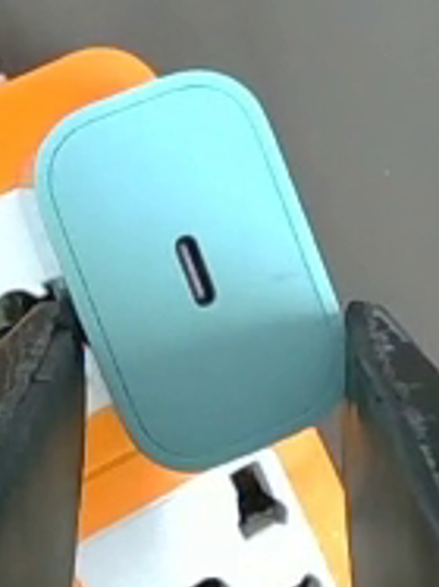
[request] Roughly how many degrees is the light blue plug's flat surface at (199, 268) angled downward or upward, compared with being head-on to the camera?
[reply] 0 degrees
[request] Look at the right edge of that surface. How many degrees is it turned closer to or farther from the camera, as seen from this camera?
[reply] 8 degrees farther
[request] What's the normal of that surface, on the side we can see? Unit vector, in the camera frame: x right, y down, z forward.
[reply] [0.16, 0.02, -0.99]
